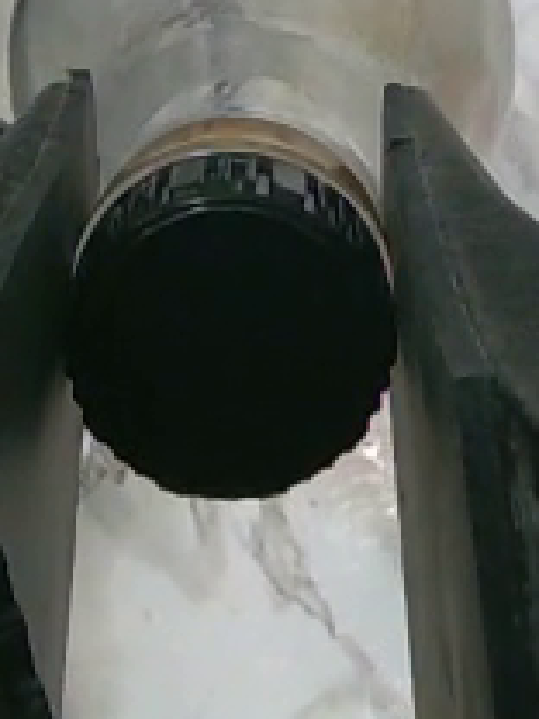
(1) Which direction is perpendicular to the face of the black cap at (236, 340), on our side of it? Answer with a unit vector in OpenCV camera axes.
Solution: [0.00, 0.40, -0.92]
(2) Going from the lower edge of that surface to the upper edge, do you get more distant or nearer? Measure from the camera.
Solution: nearer
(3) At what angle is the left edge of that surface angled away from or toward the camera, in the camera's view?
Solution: 1 degree away
